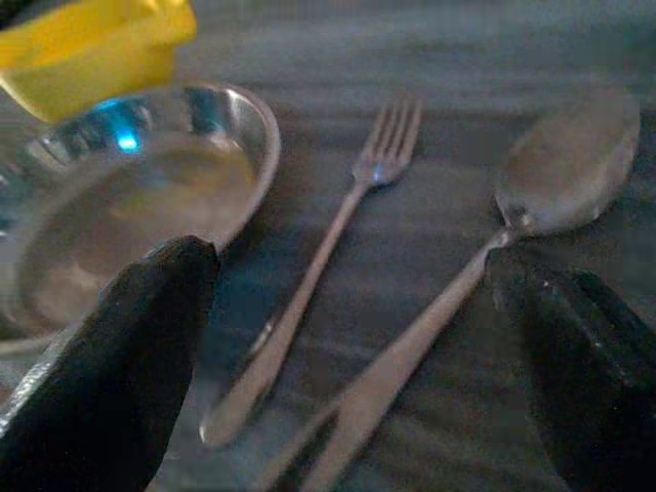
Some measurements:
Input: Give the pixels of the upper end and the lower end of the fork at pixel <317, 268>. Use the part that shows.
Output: <413, 98> and <214, 448>
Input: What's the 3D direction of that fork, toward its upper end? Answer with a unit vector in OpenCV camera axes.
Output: [0.44, -0.76, 0.48]
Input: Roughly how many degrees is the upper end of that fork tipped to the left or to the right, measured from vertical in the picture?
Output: to the right by 30 degrees
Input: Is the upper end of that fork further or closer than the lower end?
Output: further
